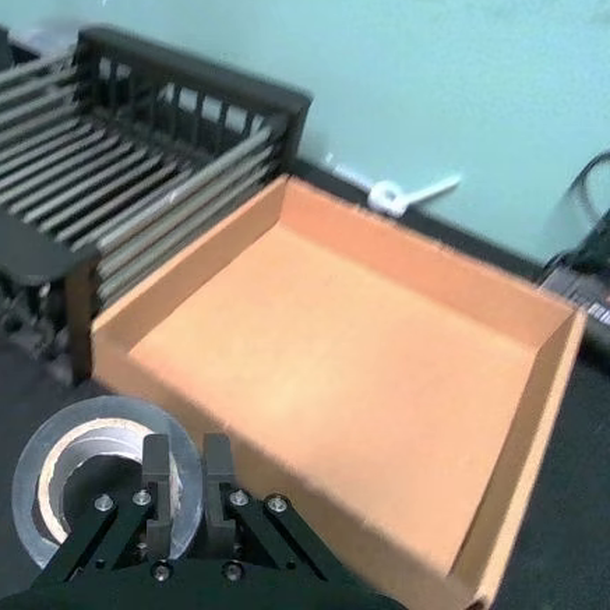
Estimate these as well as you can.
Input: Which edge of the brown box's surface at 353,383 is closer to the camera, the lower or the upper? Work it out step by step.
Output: Normal (right, down, forward): [0.21, -0.71, -0.67]
Result: The lower edge.
